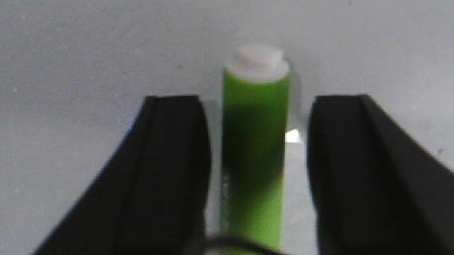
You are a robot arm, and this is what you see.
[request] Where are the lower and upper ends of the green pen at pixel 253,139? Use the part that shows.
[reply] 251,247 and 255,44
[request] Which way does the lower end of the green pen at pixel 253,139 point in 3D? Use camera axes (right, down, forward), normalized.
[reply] [0.00, 0.86, 0.52]
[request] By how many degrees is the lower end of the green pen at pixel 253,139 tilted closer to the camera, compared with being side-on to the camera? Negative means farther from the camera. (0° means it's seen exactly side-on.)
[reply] -34
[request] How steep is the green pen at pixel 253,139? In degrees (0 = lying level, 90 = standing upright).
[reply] 5°
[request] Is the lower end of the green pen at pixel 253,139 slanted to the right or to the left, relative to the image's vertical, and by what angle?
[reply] left by 1°
